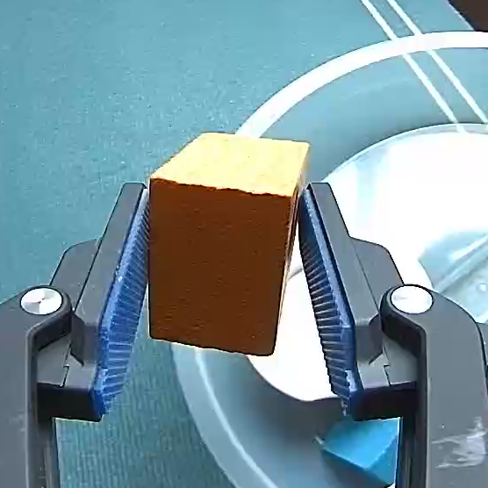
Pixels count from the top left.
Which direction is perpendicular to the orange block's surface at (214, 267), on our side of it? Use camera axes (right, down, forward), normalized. x=-0.16, y=0.34, z=-0.93
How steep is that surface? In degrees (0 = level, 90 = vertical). 47 deg
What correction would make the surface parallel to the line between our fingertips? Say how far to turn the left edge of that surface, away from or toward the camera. turn it 10 deg toward the camera
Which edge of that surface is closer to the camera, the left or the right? right
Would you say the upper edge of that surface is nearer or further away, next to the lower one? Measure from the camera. nearer
